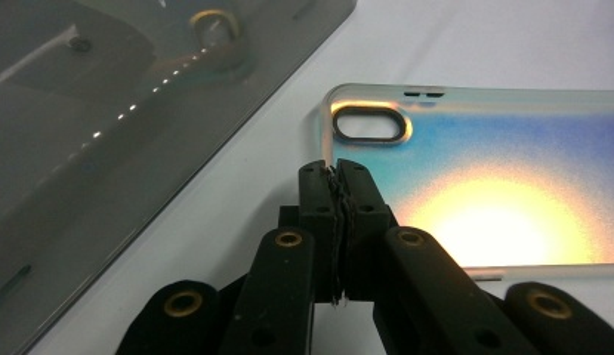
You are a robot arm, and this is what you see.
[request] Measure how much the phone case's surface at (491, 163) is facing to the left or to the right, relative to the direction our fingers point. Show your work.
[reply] Normal (right, down, forward): [0.05, -0.39, -0.92]
Fingers: [-0.02, -0.30, 0.95]
Result: To the right by 2°
